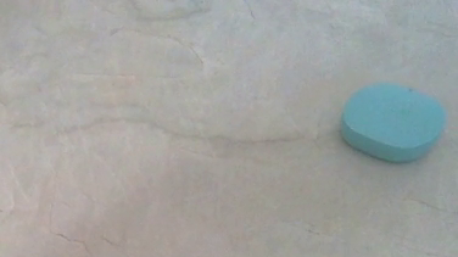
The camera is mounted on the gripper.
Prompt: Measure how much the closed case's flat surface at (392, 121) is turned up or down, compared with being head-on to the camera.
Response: Up by 32°

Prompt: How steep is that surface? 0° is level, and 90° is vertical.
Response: 1°

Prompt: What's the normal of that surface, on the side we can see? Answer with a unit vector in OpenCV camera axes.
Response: (-0.12, -0.52, -0.84)

